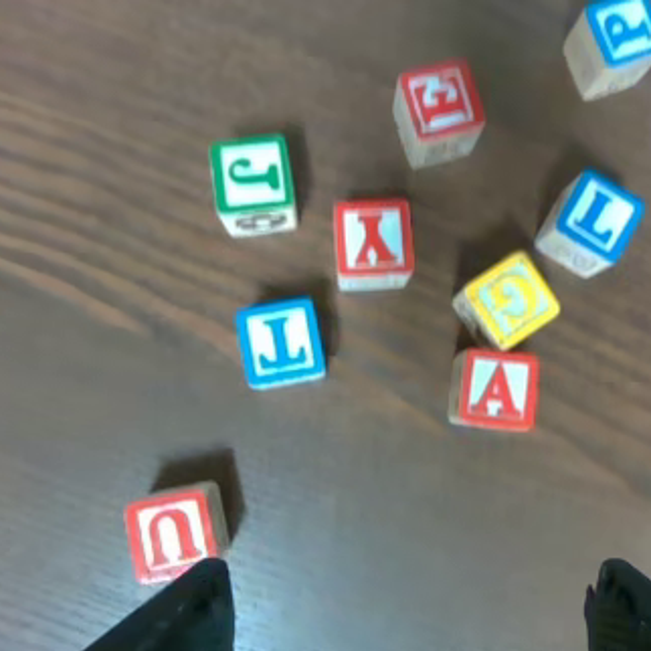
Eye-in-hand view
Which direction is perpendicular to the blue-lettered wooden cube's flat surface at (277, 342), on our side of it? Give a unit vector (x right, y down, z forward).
x=-0.01, y=-0.13, z=-0.99
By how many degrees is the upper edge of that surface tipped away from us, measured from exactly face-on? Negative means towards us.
6
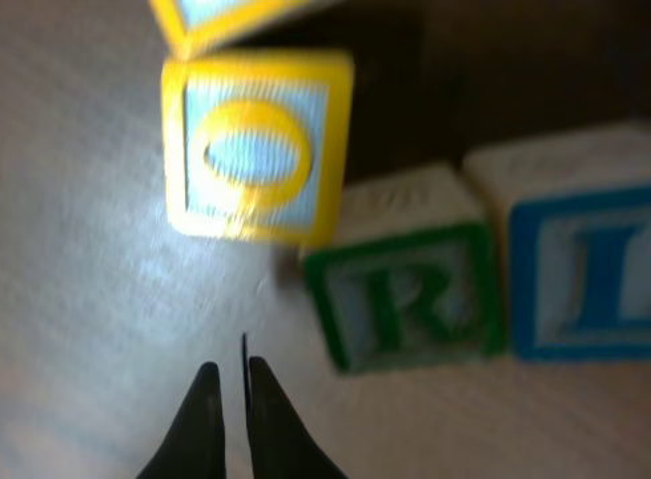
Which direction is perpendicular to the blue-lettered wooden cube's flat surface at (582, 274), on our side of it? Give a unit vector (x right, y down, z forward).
x=-0.03, y=0.42, z=-0.91
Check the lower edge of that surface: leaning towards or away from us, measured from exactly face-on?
Away.
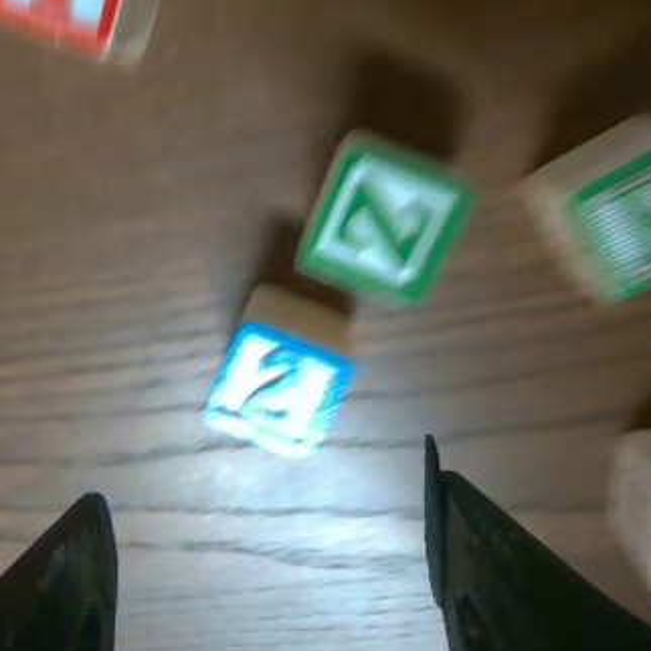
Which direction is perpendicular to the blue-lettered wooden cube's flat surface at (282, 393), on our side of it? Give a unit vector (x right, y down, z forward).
x=-0.01, y=0.36, z=-0.93
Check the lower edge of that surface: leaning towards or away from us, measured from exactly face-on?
Away.
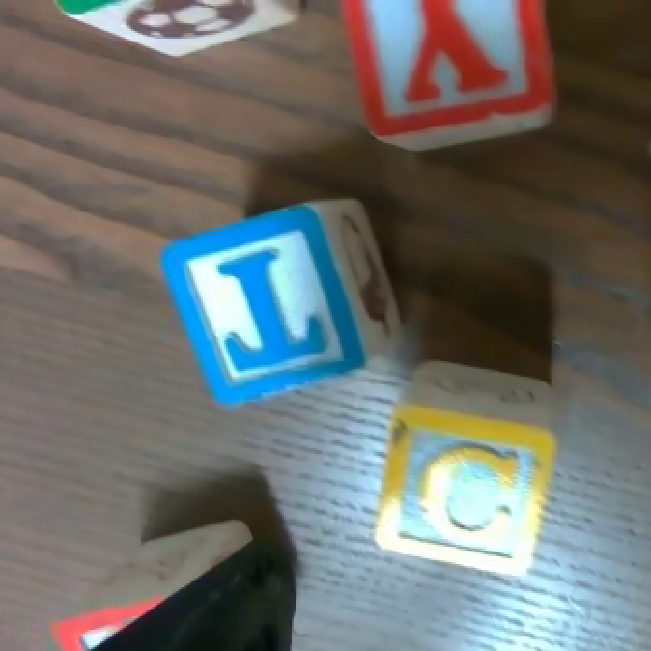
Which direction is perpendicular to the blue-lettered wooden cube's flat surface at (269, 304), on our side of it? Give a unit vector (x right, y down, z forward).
x=-0.29, y=0.21, z=-0.93
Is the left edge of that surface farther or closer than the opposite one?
Farther.
